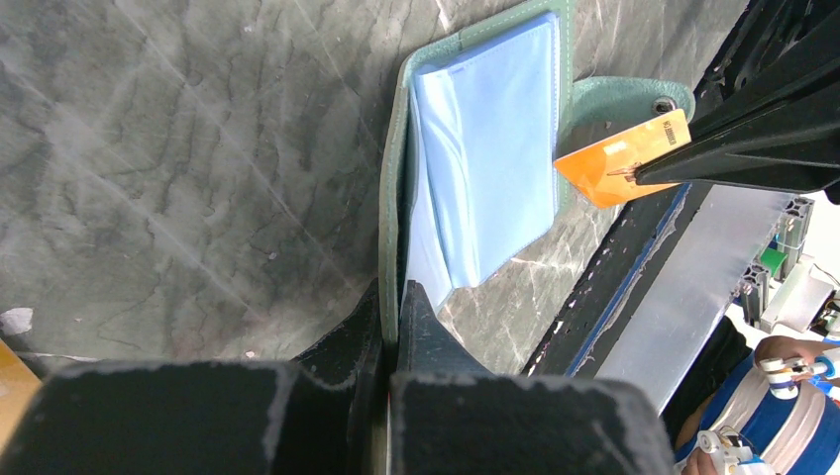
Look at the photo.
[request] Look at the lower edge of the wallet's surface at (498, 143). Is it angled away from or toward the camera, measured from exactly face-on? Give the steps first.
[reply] Normal (right, down, forward): x=0.62, y=0.35, z=-0.70
Result: Away from the camera.
